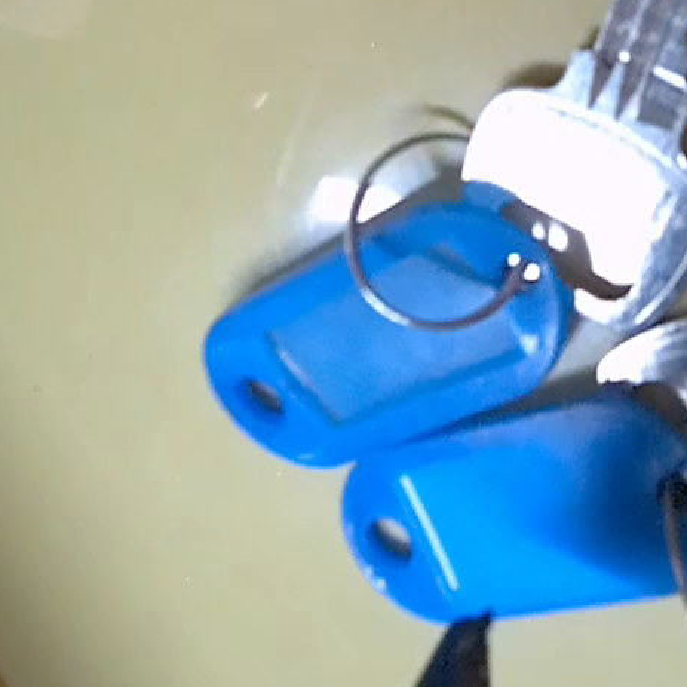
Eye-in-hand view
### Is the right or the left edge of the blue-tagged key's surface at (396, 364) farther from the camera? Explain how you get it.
Normal (right, down, forward): x=-0.49, y=0.52, z=-0.70
Result: Left.

